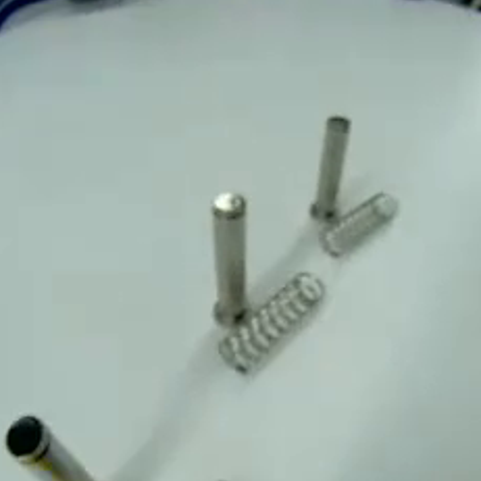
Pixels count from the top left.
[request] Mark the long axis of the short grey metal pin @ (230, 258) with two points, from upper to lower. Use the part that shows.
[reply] (229, 192) and (232, 323)
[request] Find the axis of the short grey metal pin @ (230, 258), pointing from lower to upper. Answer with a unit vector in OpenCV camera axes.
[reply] (0.00, -0.77, -0.64)
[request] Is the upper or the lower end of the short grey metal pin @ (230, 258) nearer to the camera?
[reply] upper
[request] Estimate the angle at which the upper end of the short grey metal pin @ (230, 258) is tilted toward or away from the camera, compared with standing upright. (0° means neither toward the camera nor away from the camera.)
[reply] 0 deg
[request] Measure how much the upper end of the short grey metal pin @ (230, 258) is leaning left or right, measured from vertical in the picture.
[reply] left by 1 deg
